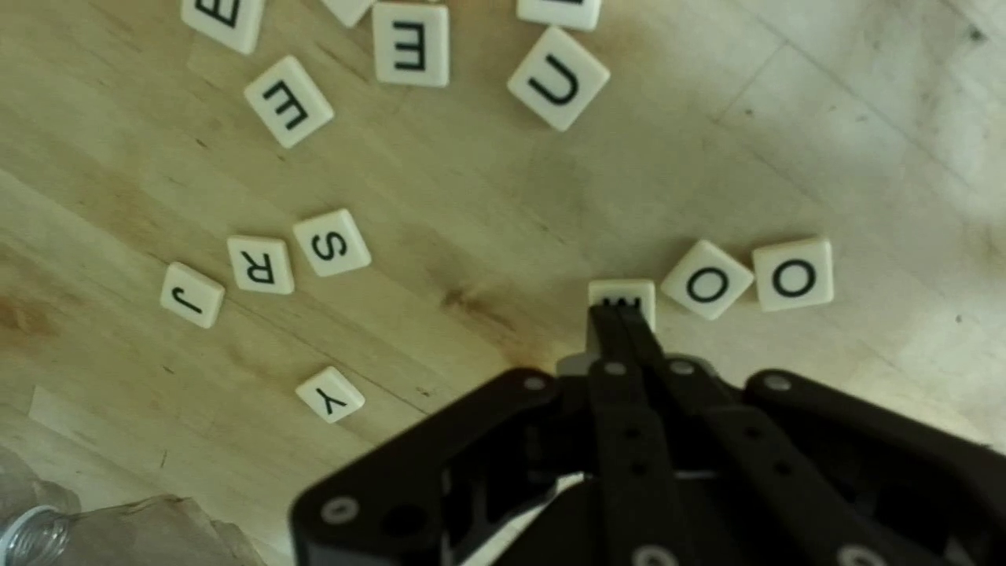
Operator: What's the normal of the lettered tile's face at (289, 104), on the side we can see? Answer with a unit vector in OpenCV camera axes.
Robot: [-0.16, 0.48, -0.86]
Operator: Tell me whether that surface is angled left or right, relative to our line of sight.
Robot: left
